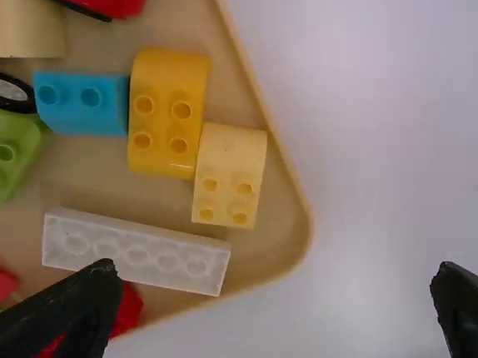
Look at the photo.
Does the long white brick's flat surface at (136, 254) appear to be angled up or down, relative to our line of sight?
down
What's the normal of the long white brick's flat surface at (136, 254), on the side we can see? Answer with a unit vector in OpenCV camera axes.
[-0.03, 0.36, -0.93]
